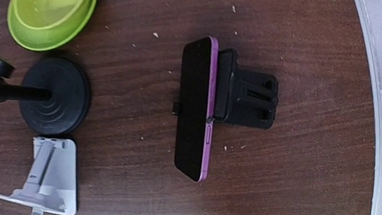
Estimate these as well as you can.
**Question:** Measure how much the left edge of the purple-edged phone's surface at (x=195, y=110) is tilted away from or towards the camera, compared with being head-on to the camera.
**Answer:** 63° away from the camera

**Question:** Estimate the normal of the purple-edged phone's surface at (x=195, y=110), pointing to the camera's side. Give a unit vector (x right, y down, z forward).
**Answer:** [-0.90, -0.06, -0.43]

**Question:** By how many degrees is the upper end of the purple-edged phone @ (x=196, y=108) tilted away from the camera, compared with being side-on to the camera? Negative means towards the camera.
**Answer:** -3

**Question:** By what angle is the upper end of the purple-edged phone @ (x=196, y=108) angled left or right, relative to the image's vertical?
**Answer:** 5° right

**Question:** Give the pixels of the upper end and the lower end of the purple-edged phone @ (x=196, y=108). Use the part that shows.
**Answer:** (x=201, y=36) and (x=188, y=180)

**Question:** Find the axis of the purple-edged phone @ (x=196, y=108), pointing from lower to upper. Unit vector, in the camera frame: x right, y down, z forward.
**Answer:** [0.09, -1.00, -0.05]

